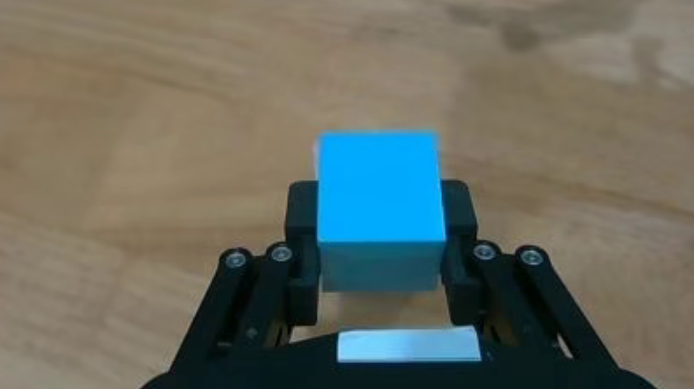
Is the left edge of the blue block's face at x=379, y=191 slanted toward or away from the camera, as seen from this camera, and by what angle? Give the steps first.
Normal (right, down, forward): x=0.00, y=-0.52, z=-0.86
Result: toward the camera by 3°

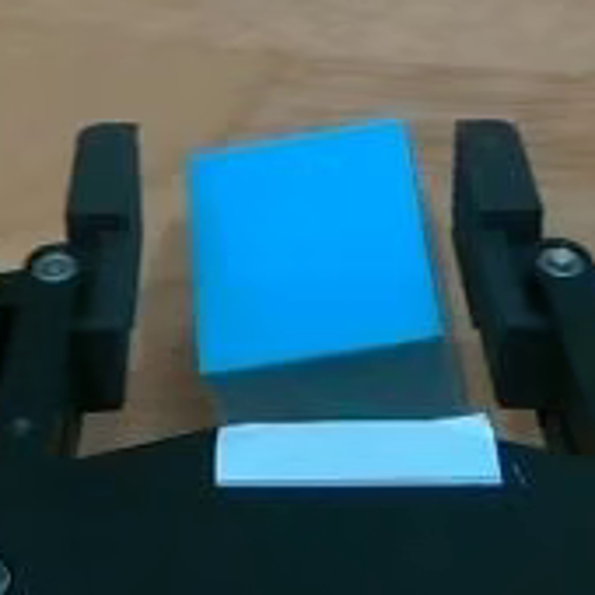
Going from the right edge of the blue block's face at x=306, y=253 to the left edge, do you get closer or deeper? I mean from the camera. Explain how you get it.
Normal (right, down, forward): x=-0.18, y=-0.39, z=-0.90
Result: deeper

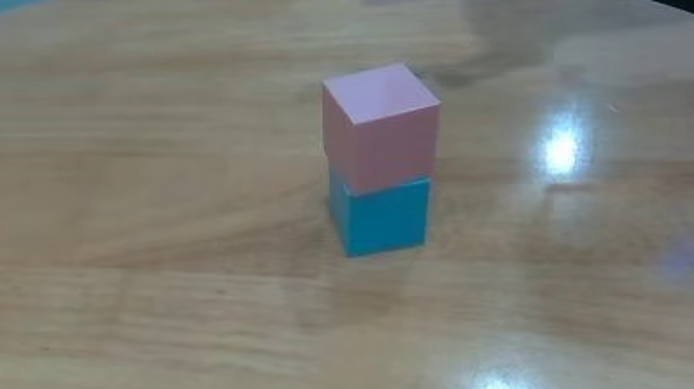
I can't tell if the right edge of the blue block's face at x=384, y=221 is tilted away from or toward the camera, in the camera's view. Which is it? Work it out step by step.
Normal (right, down, forward): x=0.27, y=0.60, z=-0.75
Result: away from the camera

